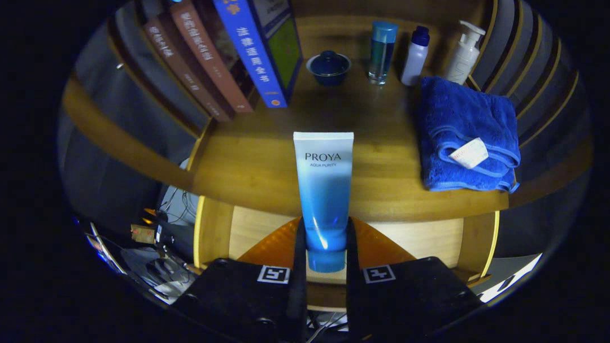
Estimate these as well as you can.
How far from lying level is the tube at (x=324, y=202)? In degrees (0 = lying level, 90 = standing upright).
35 deg.
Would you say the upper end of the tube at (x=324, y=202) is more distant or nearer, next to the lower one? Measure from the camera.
Nearer.
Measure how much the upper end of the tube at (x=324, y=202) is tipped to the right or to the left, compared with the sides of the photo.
3 deg left.
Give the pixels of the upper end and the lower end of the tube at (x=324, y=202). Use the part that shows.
(x=321, y=131) and (x=328, y=272)
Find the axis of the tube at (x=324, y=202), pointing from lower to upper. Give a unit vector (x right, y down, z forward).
x=-0.06, y=-0.94, z=-0.34
